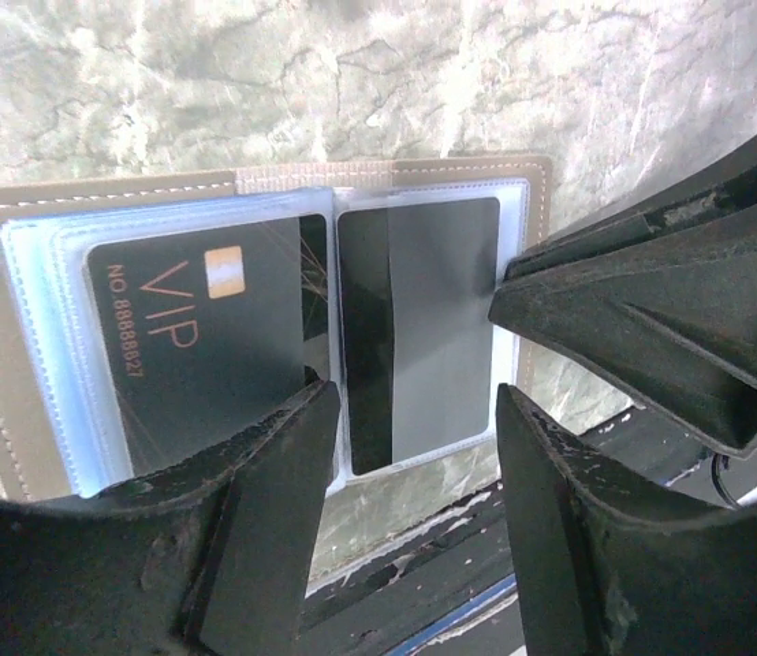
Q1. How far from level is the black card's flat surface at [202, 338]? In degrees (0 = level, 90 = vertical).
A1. 2°

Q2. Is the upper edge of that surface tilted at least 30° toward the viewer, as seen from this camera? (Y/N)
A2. N

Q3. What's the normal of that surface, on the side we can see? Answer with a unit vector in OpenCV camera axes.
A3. (0.39, 0.33, -0.86)

